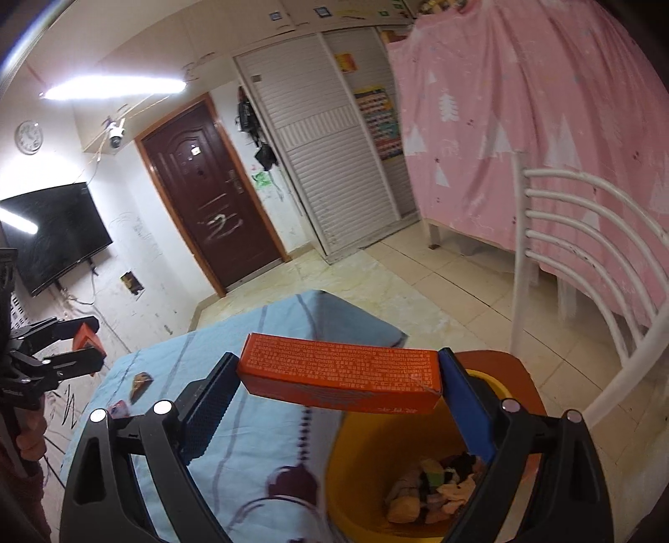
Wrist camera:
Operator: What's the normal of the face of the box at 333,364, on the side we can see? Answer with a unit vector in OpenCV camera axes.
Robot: x=-0.04, y=-0.74, z=-0.67
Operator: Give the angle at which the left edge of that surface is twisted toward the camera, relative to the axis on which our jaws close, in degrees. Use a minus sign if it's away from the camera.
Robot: -3
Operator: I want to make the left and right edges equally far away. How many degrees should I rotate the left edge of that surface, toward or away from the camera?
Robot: Turn it toward the camera by 3 degrees
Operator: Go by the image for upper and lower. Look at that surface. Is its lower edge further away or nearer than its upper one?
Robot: Nearer
